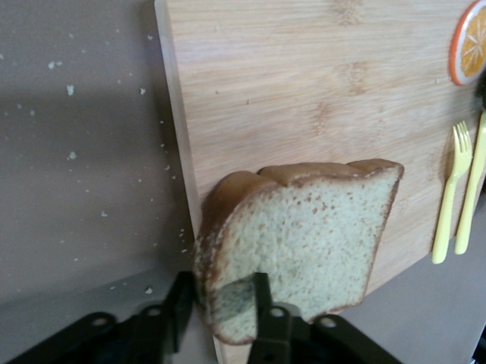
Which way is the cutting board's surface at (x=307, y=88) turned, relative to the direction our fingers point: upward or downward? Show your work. Normal (right, down, forward): (0.49, 0.32, -0.81)
Fingers: (0.00, -0.11, 0.99)
Result: down
